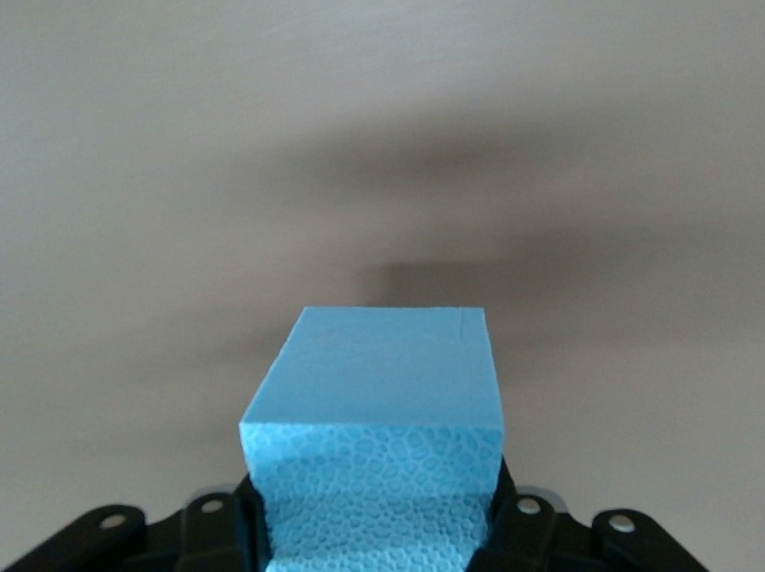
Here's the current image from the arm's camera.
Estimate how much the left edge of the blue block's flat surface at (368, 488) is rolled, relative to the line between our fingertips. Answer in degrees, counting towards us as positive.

-1

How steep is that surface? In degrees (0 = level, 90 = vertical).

4 deg.

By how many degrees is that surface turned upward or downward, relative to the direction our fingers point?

Down by 15 deg.

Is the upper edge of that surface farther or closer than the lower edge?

Closer.

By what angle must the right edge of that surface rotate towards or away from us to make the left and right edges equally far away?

Turn it away from us by 7 deg.

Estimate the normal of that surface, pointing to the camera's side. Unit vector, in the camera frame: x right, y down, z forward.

x=-0.07, y=0.37, z=-0.93

